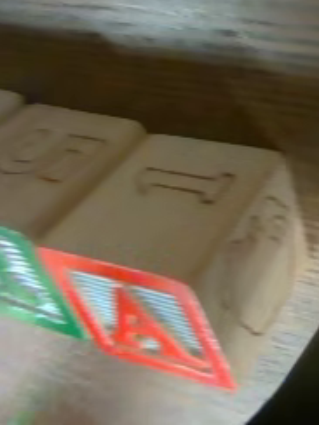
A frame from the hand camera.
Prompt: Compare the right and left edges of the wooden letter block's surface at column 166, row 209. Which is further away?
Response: Left.

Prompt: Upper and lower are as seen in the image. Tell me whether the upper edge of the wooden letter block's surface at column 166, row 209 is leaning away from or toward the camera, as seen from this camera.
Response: Away.

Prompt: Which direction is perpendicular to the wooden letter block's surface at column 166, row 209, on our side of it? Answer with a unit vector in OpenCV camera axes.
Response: (-0.27, -0.69, -0.67)

